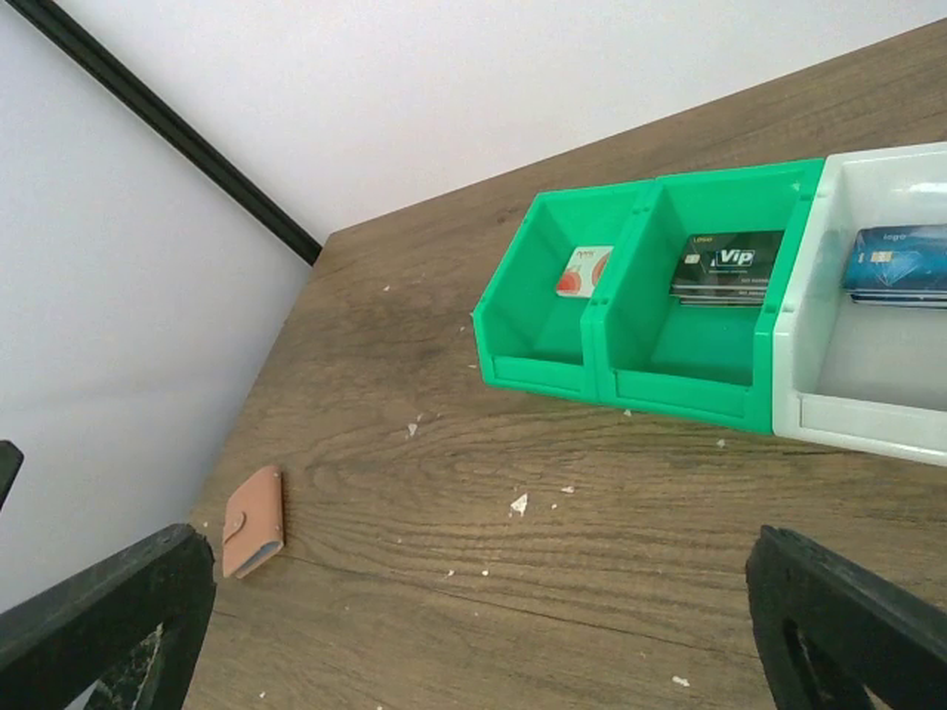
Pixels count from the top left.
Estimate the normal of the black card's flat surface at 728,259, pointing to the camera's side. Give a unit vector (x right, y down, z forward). (-0.55, -0.50, -0.67)
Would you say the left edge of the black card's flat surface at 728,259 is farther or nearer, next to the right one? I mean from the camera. Farther.
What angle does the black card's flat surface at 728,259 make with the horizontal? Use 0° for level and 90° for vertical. 3 deg.
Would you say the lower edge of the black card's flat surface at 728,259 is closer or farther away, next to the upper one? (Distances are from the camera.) Closer.
